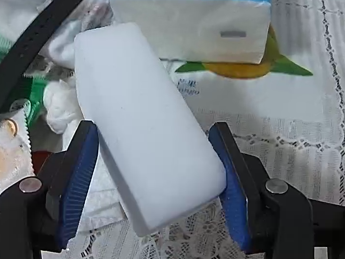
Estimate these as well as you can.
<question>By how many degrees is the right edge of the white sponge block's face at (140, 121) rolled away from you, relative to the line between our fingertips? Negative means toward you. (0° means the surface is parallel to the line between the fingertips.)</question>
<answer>-1</answer>
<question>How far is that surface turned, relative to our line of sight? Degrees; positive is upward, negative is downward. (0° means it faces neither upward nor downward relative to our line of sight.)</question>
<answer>26</answer>
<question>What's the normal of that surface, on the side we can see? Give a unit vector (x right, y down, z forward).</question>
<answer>(0.04, -0.41, -0.91)</answer>
